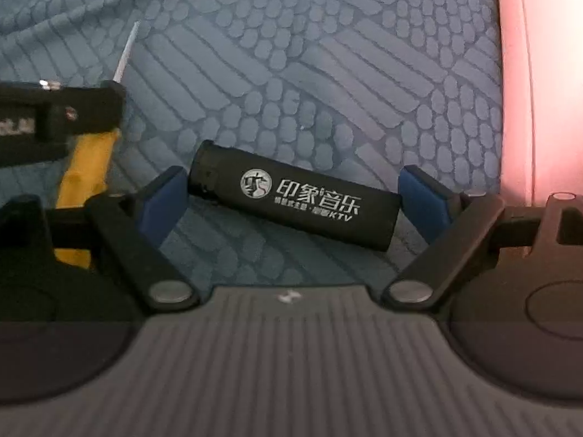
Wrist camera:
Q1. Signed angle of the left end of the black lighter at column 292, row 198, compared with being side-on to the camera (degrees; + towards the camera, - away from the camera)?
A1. -4

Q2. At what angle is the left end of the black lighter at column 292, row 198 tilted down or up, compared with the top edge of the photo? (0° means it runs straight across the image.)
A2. up by 18 degrees

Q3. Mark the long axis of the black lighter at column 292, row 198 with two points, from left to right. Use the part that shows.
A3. column 191, row 163 and column 394, row 228

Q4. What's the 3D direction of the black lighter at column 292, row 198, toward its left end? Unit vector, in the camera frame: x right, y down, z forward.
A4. (-0.95, -0.31, 0.06)

